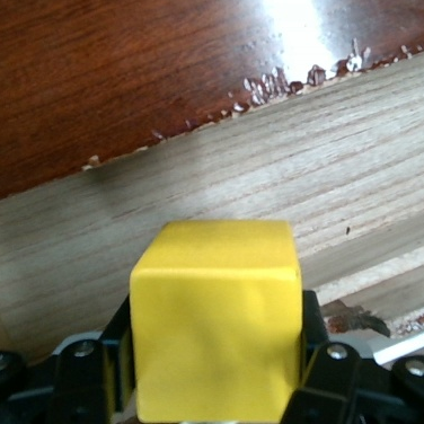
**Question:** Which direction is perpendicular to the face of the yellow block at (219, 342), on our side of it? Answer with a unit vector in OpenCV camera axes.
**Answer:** (-0.13, 0.23, -0.96)

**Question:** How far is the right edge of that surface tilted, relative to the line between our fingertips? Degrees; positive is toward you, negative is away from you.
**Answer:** 3

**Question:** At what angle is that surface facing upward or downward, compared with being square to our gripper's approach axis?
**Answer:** Up by 1°

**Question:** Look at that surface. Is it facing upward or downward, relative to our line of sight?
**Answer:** Down

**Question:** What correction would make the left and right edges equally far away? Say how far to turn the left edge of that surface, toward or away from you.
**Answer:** Turn it toward me by 7°

